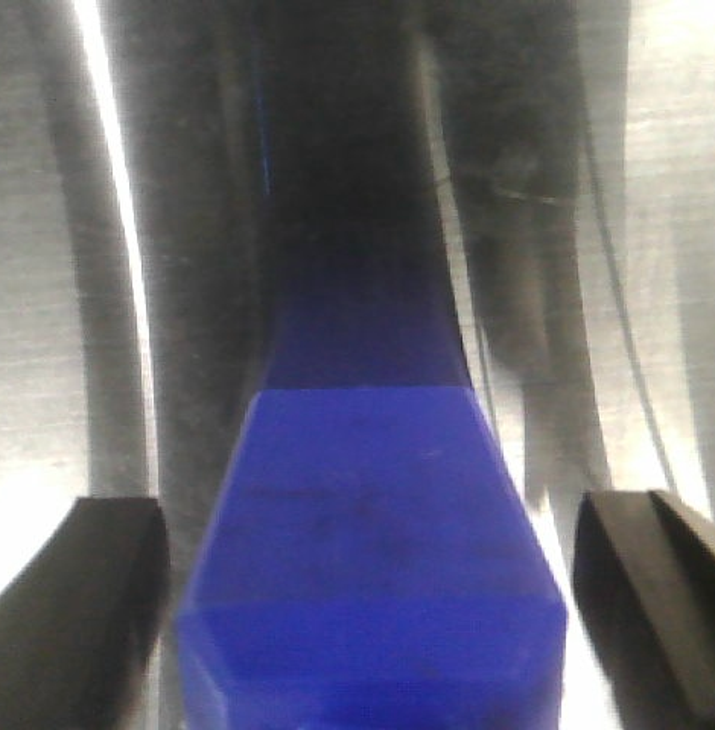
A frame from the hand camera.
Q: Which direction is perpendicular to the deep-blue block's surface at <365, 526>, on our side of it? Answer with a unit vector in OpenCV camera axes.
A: x=-0.02, y=-0.94, z=-0.34
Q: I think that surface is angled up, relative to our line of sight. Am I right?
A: yes
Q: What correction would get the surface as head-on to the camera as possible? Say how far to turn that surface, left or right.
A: turn it 2 degrees right
